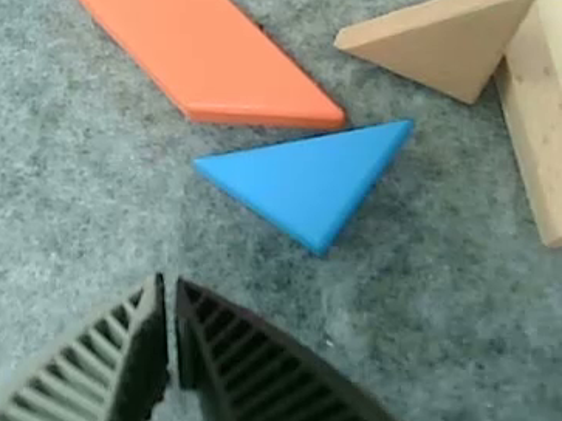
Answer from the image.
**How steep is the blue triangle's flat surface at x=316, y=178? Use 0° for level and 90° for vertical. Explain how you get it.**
Normal (right, down, forward): x=-0.01, y=-0.25, z=-0.97
Up: x=-0.03, y=-0.22, z=-0.98
Result: 2 degrees

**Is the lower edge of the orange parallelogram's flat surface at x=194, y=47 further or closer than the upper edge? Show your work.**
Normal (right, down, forward): x=0.00, y=-0.24, z=-0.97
Result: closer

